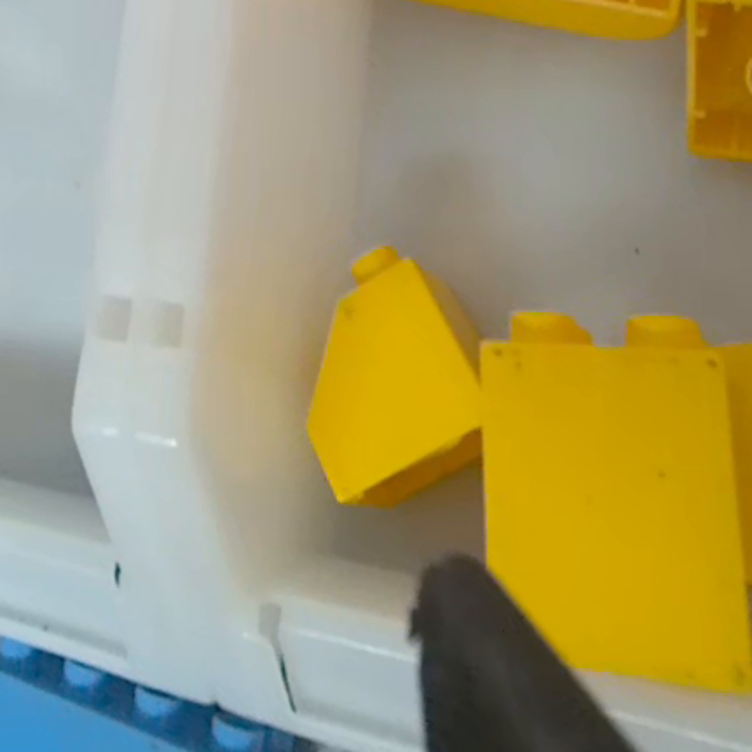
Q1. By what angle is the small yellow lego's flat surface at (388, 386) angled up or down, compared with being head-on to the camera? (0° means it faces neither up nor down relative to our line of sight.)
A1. 4° up

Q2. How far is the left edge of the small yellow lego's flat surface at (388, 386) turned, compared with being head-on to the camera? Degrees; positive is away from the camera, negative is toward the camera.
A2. 15

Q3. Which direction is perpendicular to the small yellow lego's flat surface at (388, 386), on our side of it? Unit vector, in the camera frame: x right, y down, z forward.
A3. x=-0.27, y=-0.08, z=-0.96

